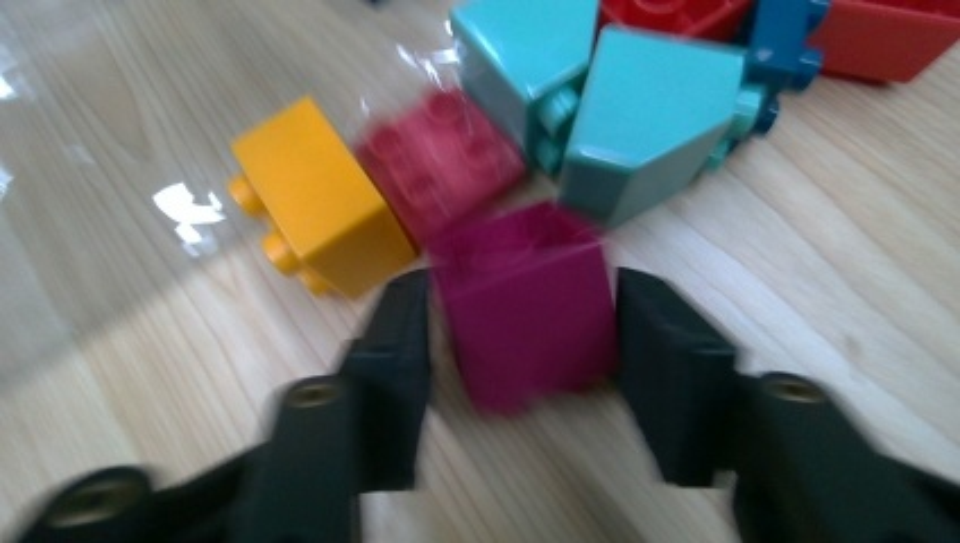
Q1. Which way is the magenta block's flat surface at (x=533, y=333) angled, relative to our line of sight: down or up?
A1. Down

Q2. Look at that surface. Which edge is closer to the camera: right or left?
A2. Left

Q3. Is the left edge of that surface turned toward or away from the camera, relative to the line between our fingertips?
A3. Toward

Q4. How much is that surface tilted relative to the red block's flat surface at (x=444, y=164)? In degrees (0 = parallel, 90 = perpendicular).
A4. 28 deg

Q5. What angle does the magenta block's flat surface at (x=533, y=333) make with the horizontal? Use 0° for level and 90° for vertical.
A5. 35 deg

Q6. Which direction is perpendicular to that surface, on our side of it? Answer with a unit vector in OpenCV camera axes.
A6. (0.17, 0.25, -0.95)

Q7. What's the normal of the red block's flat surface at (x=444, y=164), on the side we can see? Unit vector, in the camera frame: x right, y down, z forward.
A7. (-0.01, -0.19, -0.98)

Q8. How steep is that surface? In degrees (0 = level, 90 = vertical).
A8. 7 deg

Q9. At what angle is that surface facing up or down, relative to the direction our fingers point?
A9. Up by 29 deg

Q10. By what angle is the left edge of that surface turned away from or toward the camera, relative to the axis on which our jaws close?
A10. Away by 1 deg

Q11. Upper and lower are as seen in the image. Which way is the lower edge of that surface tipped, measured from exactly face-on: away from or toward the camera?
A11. Toward

